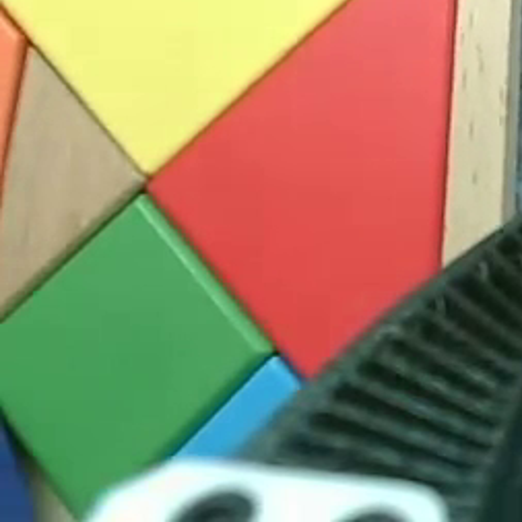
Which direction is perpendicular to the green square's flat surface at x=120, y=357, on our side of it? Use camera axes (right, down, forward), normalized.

(-0.43, -0.11, -0.89)

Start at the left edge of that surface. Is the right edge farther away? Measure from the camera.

nope

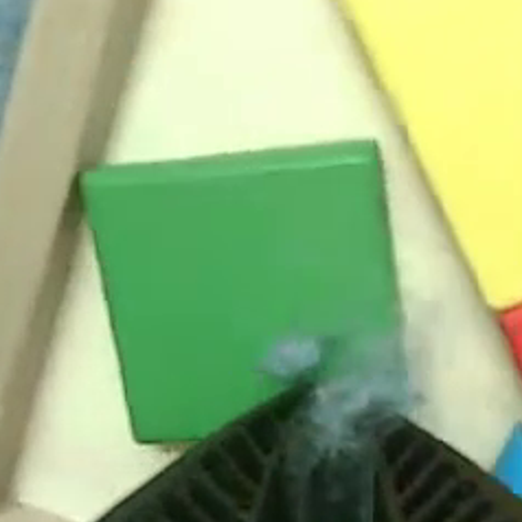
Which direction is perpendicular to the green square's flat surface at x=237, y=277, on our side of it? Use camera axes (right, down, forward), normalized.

(-0.21, 0.25, -0.95)

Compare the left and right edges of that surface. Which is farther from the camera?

left

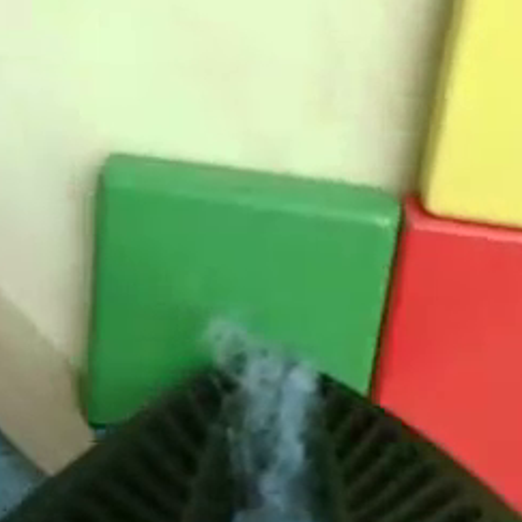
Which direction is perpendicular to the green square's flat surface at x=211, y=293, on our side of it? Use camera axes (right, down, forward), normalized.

(-0.12, 0.51, -0.85)

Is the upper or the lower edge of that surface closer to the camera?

upper

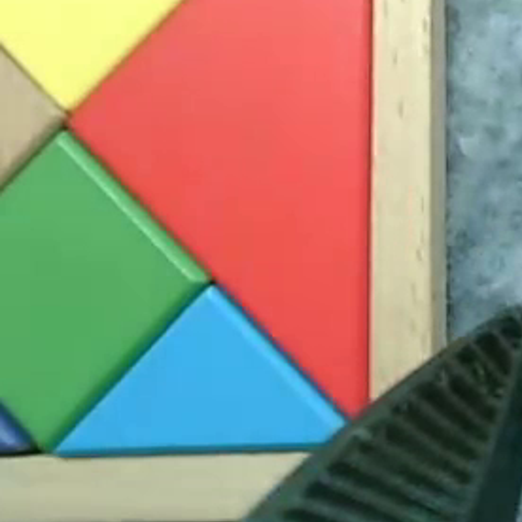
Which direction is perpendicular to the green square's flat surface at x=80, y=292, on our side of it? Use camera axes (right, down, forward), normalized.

(-0.43, -0.03, -0.90)

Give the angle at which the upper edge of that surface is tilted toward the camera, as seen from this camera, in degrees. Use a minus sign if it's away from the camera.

-1

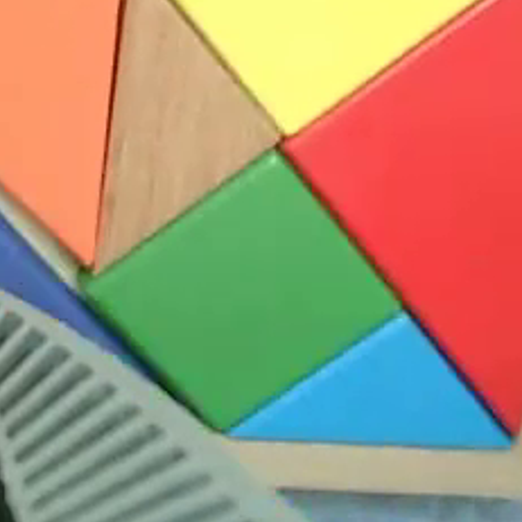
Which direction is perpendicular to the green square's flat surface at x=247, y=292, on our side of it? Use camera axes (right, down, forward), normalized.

(0.29, 0.43, -0.86)

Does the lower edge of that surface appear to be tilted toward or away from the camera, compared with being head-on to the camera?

away

